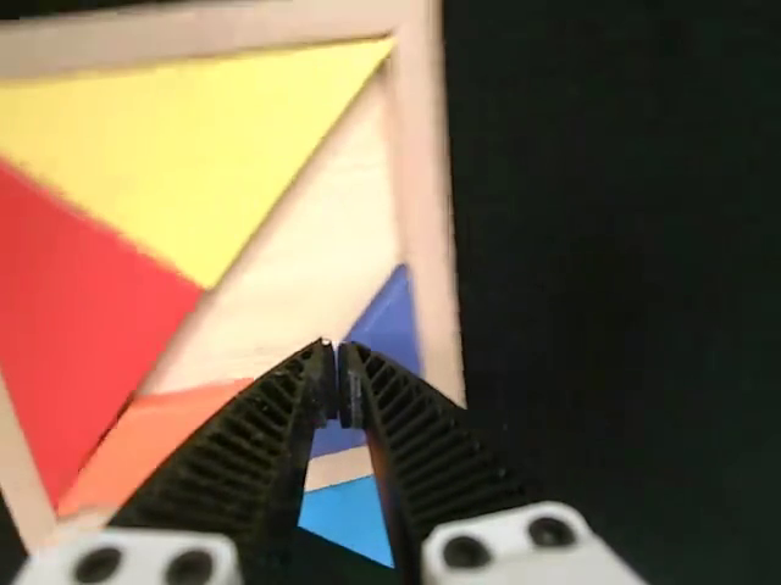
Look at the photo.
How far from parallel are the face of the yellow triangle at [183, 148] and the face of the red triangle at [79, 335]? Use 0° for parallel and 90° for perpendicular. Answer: 3 degrees
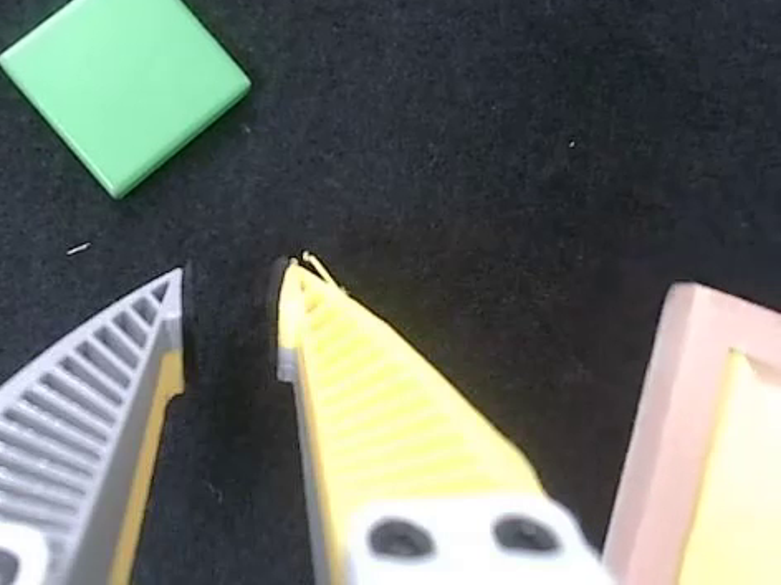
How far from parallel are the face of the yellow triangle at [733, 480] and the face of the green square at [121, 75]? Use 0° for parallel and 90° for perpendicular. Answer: 5 degrees
